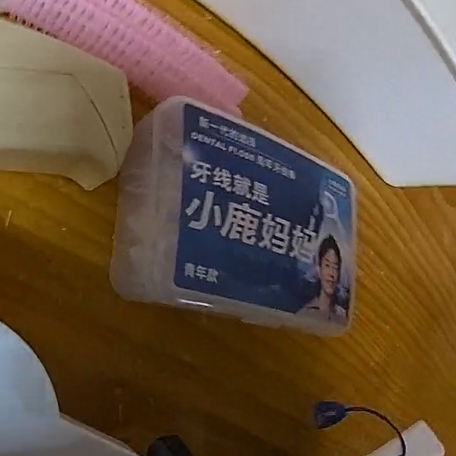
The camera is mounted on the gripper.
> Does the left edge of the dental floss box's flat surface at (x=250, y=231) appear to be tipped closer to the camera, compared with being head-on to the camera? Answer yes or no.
Yes.
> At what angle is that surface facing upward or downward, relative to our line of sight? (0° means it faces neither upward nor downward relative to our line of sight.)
Up by 9 degrees.
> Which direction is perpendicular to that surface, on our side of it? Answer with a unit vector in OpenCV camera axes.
(0.64, -0.13, -0.76)
